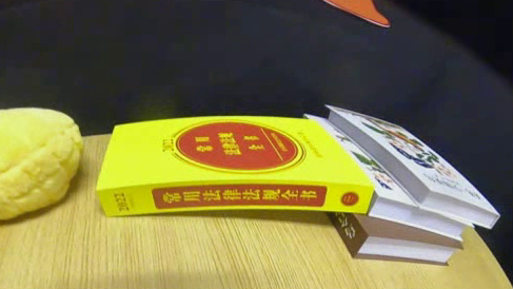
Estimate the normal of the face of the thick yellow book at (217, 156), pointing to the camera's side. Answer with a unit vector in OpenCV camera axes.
(0.04, -0.87, -0.48)
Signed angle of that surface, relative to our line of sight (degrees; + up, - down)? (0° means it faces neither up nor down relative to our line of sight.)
58
